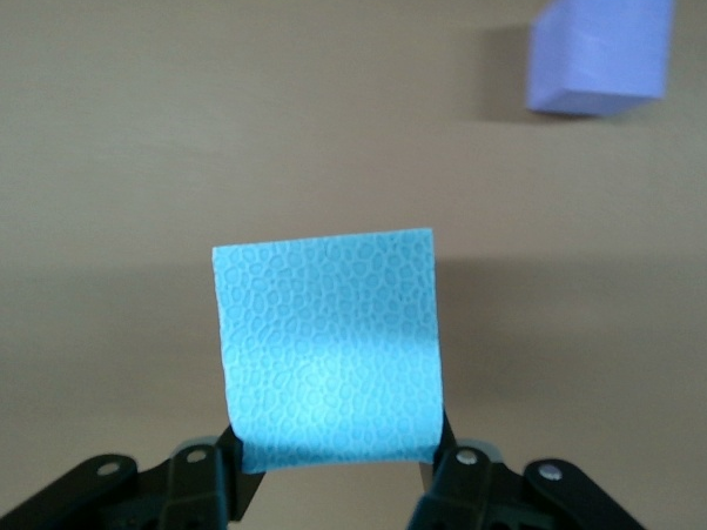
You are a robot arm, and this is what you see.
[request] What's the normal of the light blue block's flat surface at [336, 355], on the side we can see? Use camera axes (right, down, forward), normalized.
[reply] (-0.09, 0.08, -0.99)
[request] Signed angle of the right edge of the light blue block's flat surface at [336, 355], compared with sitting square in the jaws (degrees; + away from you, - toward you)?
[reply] -3
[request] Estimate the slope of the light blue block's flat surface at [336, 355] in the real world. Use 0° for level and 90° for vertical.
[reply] 6 degrees.
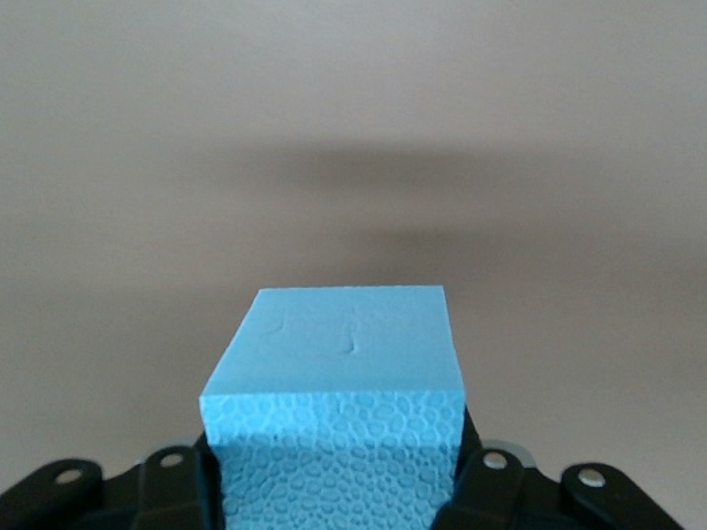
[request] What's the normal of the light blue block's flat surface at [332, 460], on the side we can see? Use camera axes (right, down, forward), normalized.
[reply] (-0.02, 0.29, -0.96)
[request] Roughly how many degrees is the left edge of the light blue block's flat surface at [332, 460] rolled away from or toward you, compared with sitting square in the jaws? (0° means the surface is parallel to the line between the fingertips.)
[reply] Toward by 2 degrees.
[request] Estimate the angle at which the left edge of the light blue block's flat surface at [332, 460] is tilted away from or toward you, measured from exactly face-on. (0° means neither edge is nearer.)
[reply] Away by 4 degrees.
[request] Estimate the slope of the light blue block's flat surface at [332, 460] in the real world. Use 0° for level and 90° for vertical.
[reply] 6 degrees.
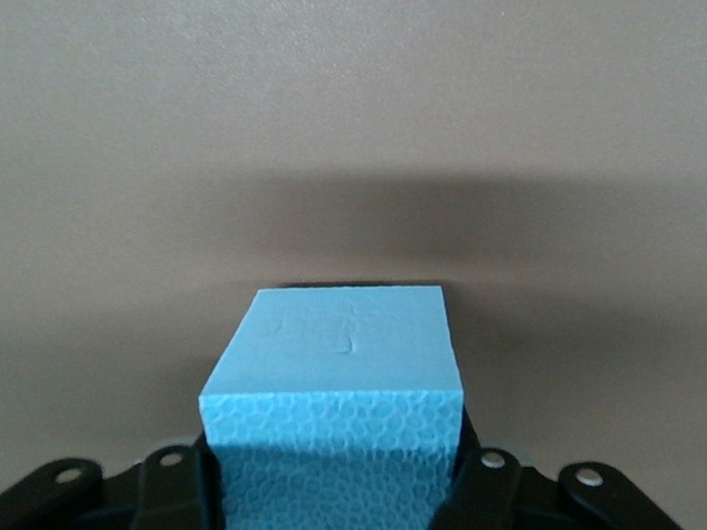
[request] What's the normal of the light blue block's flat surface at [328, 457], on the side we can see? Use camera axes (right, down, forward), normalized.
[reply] (0.00, 0.41, -0.91)
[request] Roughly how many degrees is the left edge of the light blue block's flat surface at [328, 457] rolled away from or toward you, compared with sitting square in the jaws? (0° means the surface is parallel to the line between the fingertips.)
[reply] Toward by 2 degrees.
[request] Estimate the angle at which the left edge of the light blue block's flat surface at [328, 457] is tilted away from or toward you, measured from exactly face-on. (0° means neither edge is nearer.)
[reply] Away by 3 degrees.
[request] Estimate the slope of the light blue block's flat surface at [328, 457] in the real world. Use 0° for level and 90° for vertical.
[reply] 6 degrees.
